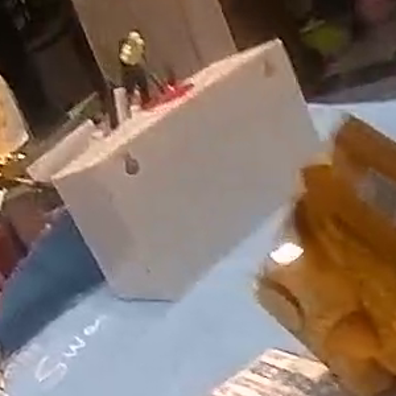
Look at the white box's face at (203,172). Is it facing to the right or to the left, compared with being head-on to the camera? right
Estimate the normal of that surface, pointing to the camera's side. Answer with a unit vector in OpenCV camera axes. (0.51, -0.05, -0.86)
